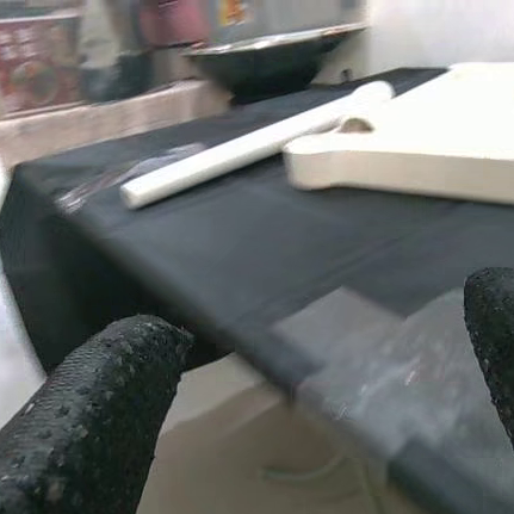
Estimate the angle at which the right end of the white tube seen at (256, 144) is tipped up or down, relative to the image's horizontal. up by 23 degrees
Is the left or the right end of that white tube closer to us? the left end
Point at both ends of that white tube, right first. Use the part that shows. (391, 86) and (124, 201)
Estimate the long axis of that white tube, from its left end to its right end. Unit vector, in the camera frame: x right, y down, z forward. (0.80, -0.45, 0.40)
